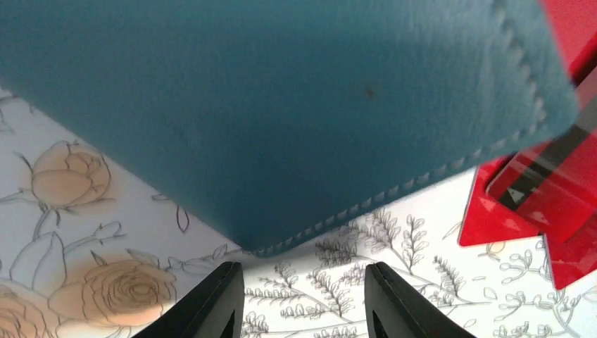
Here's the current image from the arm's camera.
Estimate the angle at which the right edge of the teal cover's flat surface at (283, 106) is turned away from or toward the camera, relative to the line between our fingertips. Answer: away from the camera by 11°
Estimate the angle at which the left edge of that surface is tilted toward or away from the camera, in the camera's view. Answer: toward the camera by 7°
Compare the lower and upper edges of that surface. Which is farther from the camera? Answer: the lower edge
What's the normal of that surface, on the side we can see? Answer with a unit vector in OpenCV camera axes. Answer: (0.17, 0.41, -0.89)
